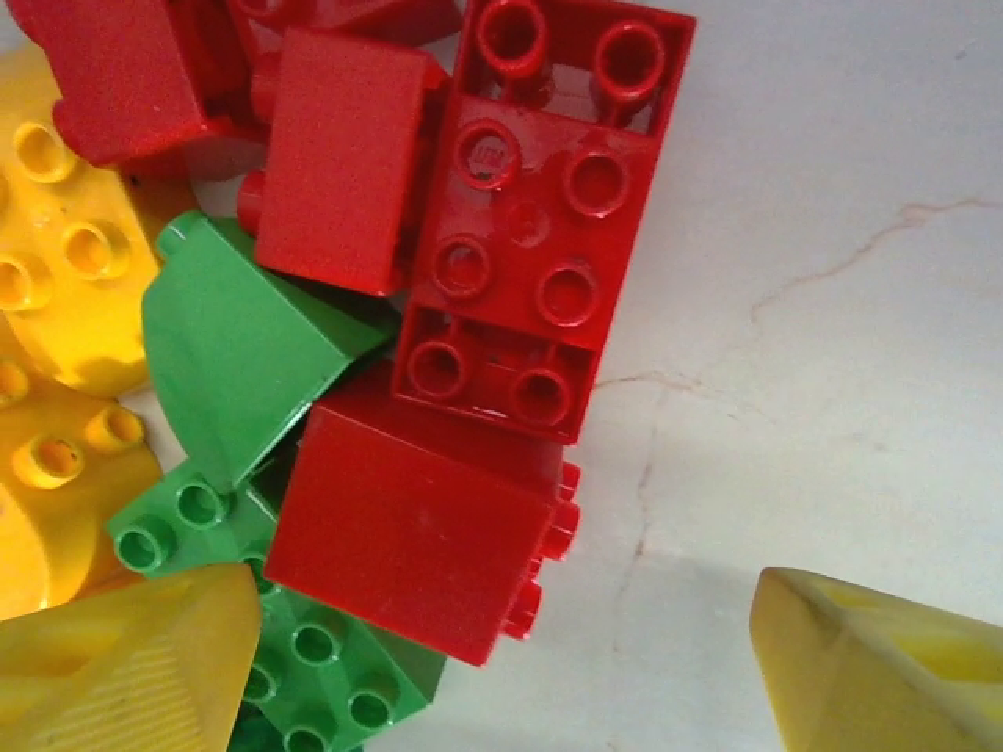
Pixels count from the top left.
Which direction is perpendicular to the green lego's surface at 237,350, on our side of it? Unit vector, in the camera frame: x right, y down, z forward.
[-0.13, 0.24, -0.96]
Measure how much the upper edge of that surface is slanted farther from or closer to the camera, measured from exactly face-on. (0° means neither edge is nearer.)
14° closer
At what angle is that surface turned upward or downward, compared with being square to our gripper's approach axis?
13° up
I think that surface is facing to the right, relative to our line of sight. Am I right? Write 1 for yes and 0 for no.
0
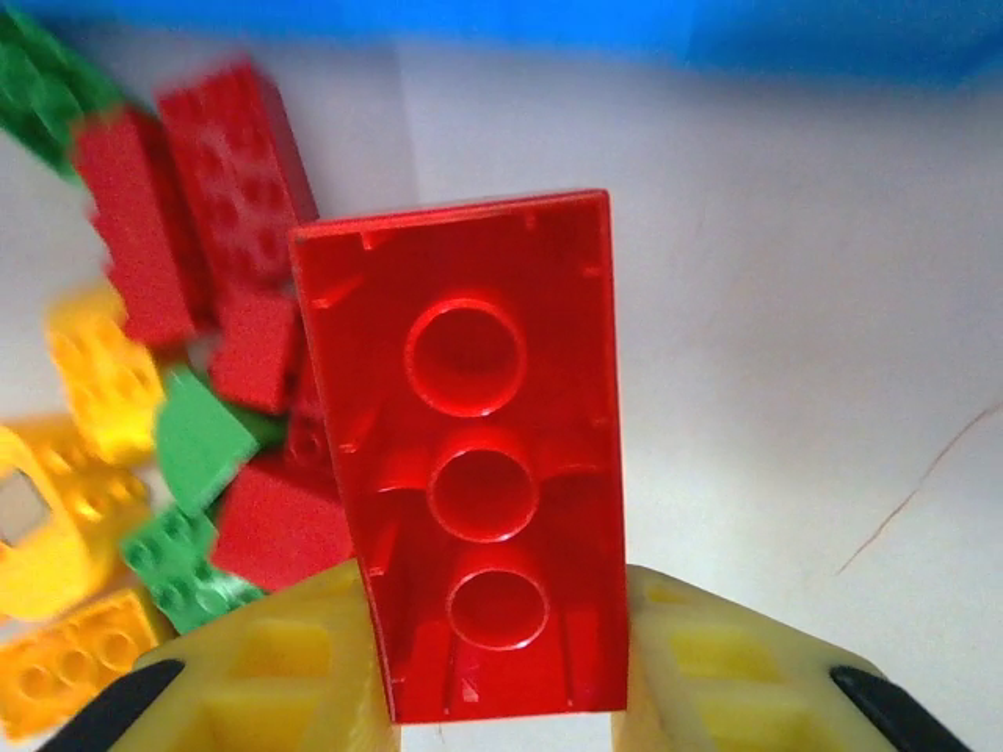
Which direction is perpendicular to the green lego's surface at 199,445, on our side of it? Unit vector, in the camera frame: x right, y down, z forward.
[-0.12, 0.06, -0.99]
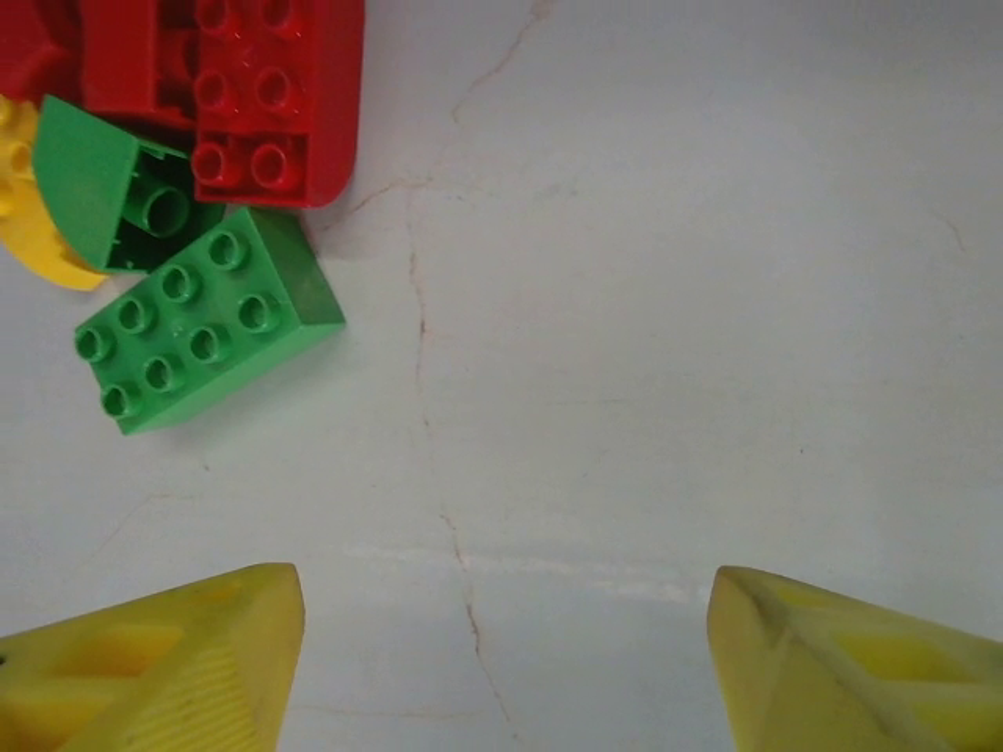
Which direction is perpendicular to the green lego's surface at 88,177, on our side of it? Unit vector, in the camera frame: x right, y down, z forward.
[-0.30, 0.12, -0.95]
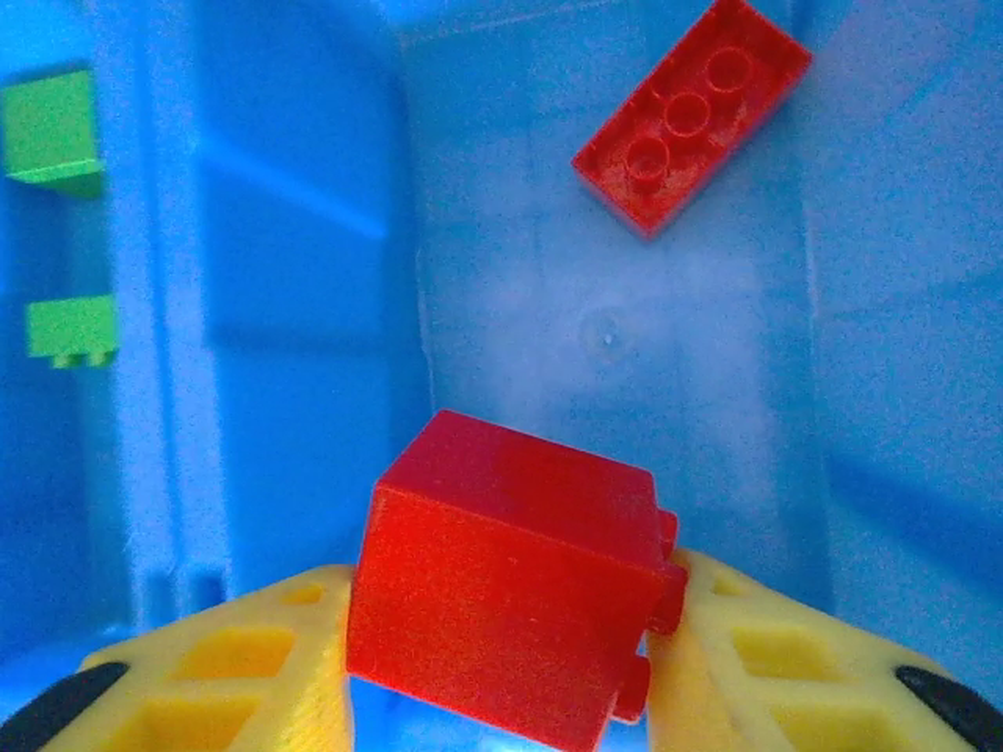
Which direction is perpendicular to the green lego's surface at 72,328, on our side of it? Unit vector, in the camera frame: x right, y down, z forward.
[-0.23, -0.01, -0.97]
